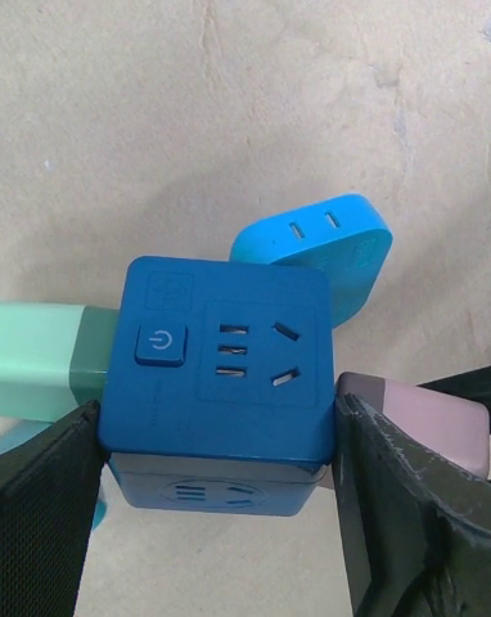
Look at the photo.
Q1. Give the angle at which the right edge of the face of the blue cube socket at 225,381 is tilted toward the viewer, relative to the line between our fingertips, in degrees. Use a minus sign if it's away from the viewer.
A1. -5

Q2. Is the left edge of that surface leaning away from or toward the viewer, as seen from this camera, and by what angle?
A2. Toward the viewer by 3°

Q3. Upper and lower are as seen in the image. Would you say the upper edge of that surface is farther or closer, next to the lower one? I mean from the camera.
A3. Farther

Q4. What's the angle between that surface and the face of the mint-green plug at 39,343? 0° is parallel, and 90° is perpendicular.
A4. 5°

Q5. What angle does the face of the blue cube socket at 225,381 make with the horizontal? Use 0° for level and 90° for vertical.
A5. 39°

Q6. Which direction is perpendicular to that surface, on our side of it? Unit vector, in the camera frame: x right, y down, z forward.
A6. (0.08, -0.50, -0.86)

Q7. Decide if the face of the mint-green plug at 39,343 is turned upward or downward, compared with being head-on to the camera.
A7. Upward

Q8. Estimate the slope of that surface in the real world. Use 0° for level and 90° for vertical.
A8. 38°

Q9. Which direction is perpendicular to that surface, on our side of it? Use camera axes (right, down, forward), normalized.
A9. (0.01, -0.46, -0.89)

